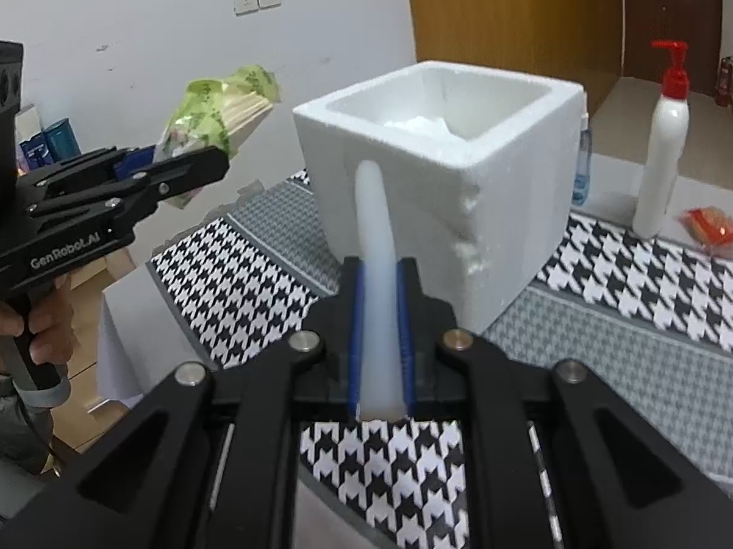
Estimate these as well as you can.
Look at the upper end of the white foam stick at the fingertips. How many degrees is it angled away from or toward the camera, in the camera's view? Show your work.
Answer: Ends: upper (370, 160); lower (386, 421)
Axis, lower to upper (right, down, forward): x=-0.02, y=-0.76, z=0.65
Result: 44° away from the camera
